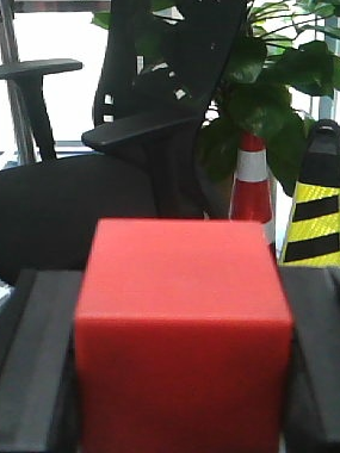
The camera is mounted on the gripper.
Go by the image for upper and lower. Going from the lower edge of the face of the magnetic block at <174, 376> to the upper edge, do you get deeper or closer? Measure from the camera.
closer
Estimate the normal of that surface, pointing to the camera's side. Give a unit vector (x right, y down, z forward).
x=-0.01, y=0.44, z=-0.90
